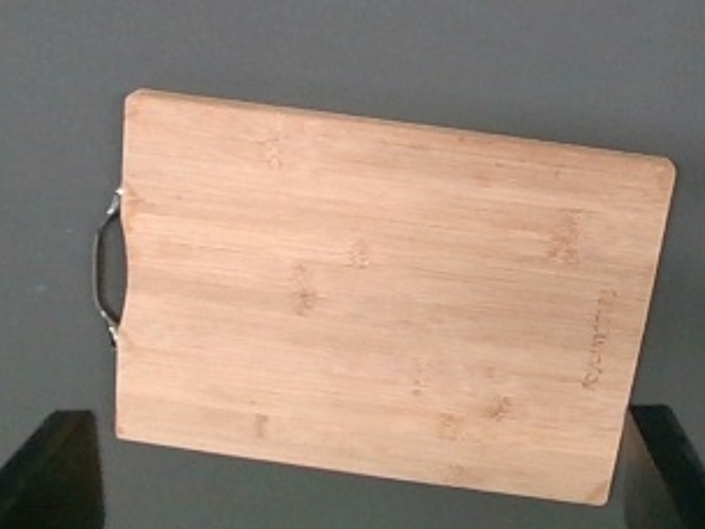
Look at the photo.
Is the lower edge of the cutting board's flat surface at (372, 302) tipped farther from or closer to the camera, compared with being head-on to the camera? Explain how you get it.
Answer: Normal (right, down, forward): x=-0.13, y=0.39, z=-0.91
Result: farther from the camera
